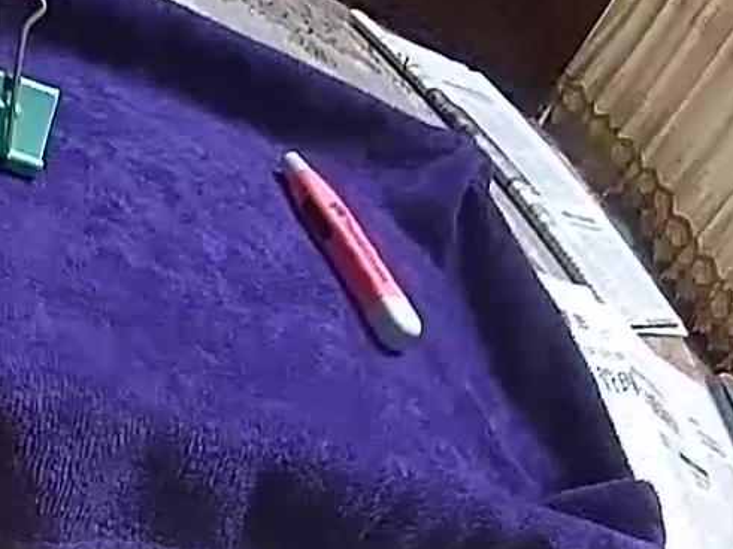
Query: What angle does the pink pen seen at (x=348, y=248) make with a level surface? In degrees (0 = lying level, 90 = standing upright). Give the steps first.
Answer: Ends: lower (x=408, y=345); upper (x=284, y=154)
Axis, upper to lower (right, down, forward): x=0.48, y=0.72, z=-0.51
Up: x=0.60, y=-0.68, z=-0.42
Result: 0 deg
